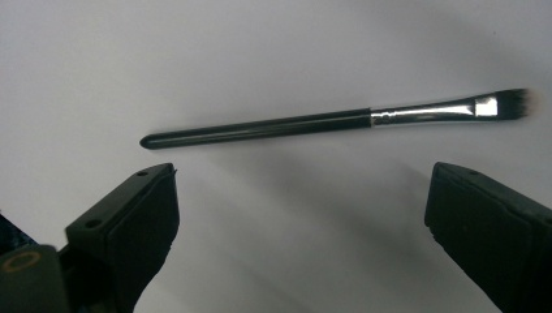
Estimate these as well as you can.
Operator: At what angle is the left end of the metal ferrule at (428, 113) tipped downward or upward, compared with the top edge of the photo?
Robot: 5 deg down
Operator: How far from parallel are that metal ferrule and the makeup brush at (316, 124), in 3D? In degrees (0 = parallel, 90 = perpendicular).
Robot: 1 deg
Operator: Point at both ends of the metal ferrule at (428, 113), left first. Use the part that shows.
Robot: (371, 118) and (497, 107)
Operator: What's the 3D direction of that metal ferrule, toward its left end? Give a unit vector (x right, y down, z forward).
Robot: (-0.96, 0.06, 0.26)
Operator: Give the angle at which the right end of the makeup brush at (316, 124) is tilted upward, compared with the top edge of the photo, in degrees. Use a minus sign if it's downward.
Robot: 6
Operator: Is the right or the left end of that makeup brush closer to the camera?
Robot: right
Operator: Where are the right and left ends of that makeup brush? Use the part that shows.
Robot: (531, 102) and (139, 142)
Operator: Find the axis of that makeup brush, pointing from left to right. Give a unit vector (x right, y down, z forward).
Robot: (0.96, -0.07, -0.26)
